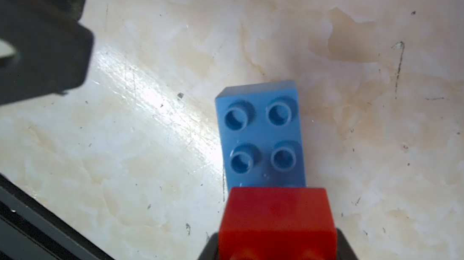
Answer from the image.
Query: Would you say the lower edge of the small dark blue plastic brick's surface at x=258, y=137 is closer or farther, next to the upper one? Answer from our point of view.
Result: farther
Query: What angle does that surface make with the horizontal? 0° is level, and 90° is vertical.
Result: 1°
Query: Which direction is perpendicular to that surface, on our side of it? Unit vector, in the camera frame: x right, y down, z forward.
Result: (-0.14, 0.26, -0.96)
